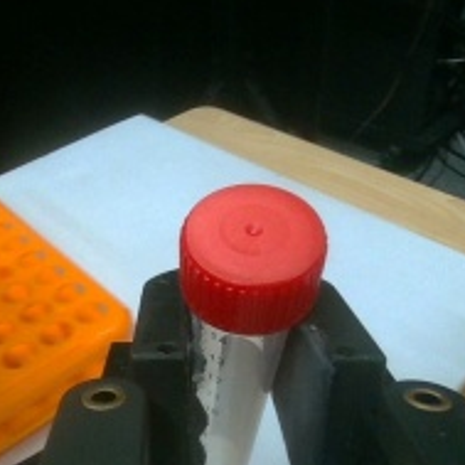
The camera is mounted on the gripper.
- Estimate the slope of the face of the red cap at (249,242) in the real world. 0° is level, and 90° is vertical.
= 16°.
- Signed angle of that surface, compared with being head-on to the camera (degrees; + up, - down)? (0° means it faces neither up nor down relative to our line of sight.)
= 38
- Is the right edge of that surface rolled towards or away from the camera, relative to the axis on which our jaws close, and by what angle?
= 0°.
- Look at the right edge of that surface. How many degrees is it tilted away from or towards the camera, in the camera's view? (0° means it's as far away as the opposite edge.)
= 8° away from the camera.
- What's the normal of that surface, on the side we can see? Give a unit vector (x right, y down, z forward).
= (0.08, -0.63, -0.77)
